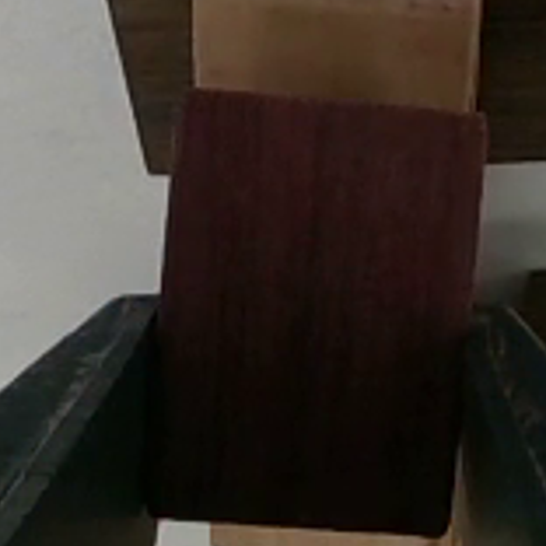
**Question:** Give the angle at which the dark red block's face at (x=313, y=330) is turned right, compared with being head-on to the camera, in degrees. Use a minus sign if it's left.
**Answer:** -2

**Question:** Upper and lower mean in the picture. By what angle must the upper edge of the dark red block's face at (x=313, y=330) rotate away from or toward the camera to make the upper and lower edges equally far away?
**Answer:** Turn it away from the camera by 3 deg.

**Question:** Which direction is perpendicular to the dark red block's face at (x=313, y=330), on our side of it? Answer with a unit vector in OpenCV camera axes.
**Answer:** [-0.07, 0.01, -1.00]

